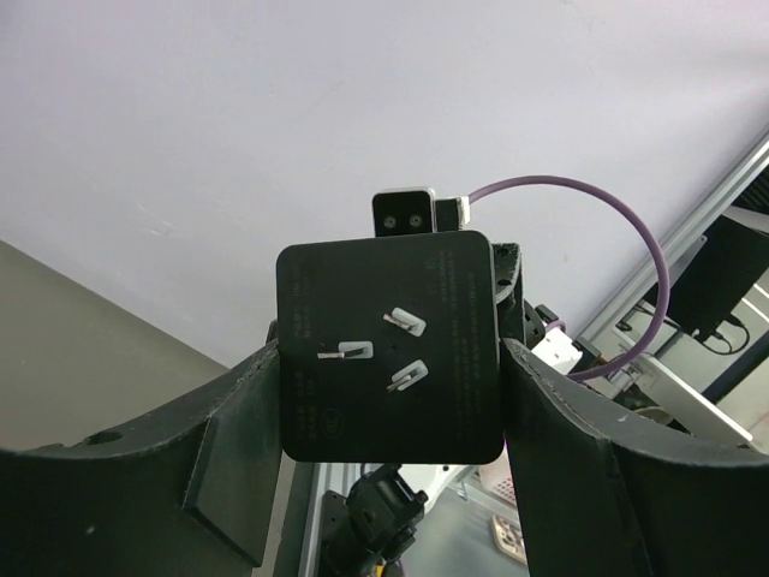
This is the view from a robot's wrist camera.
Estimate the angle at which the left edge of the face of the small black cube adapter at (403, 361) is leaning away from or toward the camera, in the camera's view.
7° away
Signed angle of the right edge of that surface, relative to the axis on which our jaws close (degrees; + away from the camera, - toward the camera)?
-7
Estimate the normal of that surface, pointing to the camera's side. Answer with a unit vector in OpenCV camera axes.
(-0.15, -0.02, -0.99)
